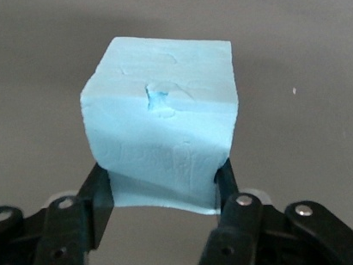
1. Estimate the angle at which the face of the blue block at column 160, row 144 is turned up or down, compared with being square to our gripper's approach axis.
21 deg down
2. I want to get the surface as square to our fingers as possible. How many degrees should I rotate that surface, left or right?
Turn it 3 deg right
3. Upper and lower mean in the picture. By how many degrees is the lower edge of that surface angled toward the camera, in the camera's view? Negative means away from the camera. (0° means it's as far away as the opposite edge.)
-40
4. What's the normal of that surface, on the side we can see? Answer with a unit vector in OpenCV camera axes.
(-0.06, 0.62, -0.78)
